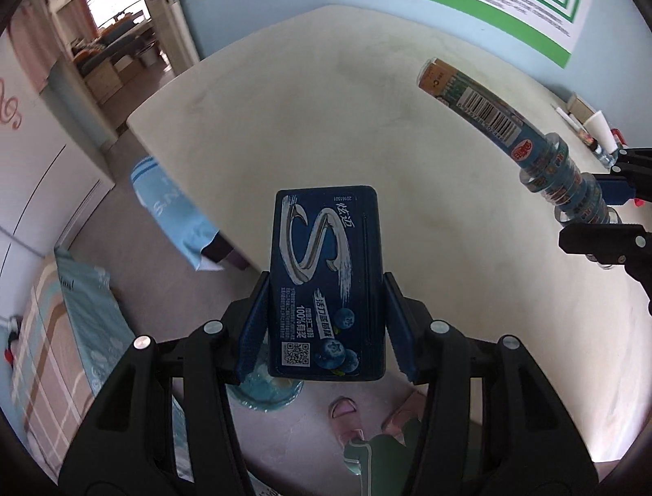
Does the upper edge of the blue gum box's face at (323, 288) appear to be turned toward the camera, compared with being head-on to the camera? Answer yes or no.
no
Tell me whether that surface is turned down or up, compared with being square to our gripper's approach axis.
up
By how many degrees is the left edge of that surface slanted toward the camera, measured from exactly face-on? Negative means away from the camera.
-4
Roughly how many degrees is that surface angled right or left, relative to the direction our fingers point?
left by 5 degrees
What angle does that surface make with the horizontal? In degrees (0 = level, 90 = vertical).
3 degrees
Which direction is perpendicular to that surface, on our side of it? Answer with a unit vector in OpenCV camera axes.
x=-0.06, y=-0.31, z=-0.95
